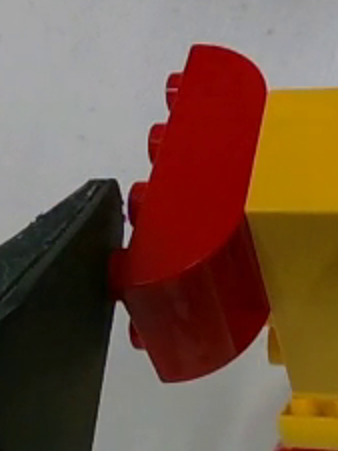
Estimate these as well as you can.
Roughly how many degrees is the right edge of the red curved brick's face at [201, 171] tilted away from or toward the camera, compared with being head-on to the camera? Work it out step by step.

Normal (right, down, forward): (-0.22, -0.62, -0.75)
Result: 15 degrees toward

